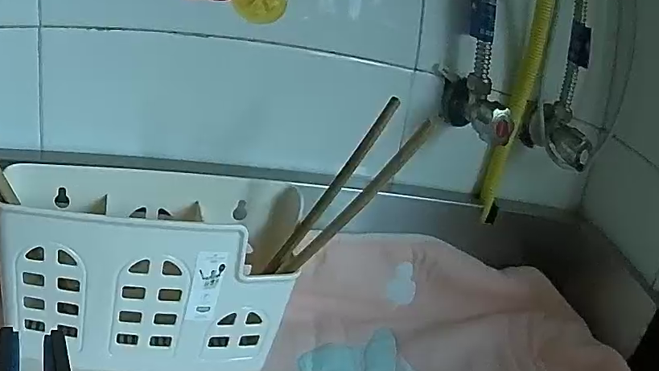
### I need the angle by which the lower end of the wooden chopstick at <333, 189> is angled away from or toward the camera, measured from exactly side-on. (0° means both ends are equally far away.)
Toward the camera by 6°

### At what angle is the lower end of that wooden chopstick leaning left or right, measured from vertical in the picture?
Left by 37°

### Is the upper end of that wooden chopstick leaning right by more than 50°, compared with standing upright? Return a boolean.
False

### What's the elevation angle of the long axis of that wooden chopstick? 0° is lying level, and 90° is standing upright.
54°

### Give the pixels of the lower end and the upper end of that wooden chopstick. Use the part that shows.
<262, 276> and <397, 97>

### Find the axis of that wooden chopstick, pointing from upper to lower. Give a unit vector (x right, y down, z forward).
(-0.63, 0.77, -0.11)

